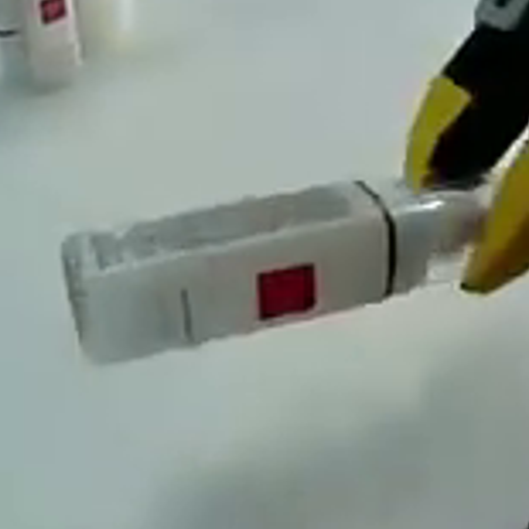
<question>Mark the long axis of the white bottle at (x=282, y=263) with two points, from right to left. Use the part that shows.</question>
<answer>(x=492, y=218) and (x=72, y=306)</answer>
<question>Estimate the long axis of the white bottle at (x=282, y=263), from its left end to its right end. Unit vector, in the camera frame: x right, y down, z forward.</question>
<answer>x=0.95, y=-0.20, z=0.23</answer>
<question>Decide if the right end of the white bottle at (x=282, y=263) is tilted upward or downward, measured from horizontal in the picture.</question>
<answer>Up</answer>
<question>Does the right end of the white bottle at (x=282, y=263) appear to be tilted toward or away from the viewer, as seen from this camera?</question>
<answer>Away</answer>
